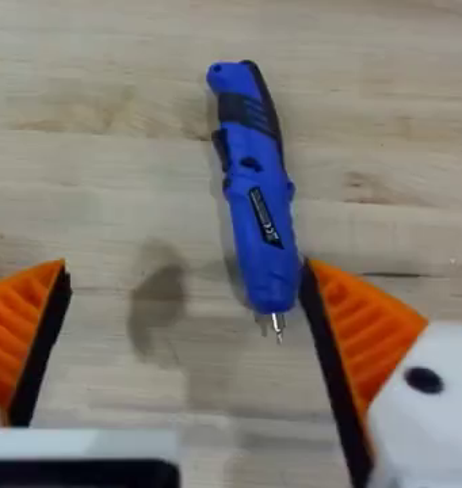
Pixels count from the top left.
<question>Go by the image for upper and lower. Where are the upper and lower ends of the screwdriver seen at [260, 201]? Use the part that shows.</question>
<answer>[238, 57] and [281, 342]</answer>
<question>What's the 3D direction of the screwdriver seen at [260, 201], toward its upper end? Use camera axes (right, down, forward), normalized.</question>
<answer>(-0.14, -0.98, 0.12)</answer>
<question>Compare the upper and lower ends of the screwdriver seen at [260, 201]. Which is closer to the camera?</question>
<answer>lower</answer>
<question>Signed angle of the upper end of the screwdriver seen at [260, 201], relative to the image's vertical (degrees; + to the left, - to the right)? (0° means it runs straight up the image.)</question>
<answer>9</answer>
